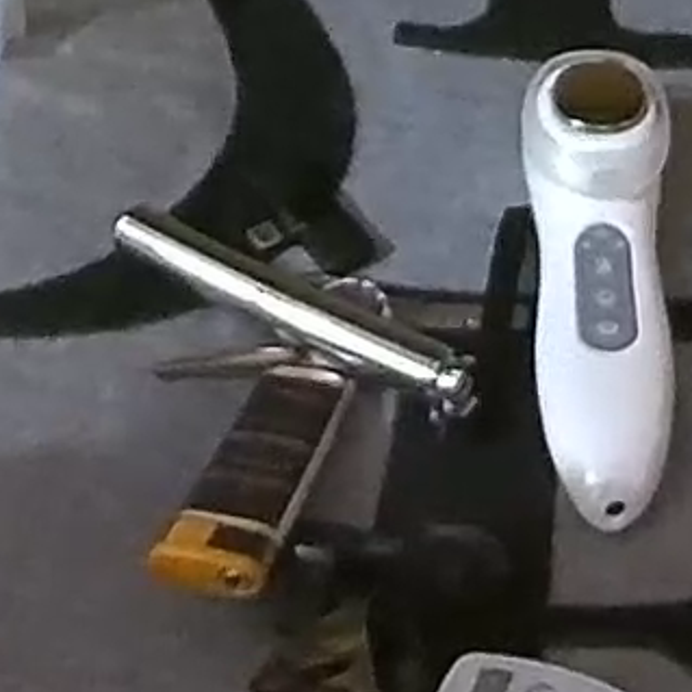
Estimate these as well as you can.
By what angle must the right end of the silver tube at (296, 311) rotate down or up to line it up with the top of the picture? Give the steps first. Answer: Ends: right (478, 395); left (117, 218)
Result: Turn it 26° up
